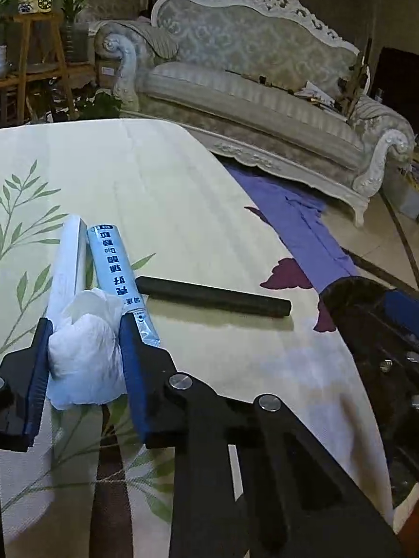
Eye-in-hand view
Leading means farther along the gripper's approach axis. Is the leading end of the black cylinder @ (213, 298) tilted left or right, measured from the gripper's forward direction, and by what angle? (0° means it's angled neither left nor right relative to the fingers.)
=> 75 degrees left.
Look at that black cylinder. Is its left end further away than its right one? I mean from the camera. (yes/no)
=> No.
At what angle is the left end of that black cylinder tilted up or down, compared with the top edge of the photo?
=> 9 degrees up.
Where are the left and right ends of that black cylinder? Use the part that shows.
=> (134, 284) and (291, 310)
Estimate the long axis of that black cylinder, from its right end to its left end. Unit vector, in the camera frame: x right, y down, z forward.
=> x=-0.96, y=-0.17, z=-0.22
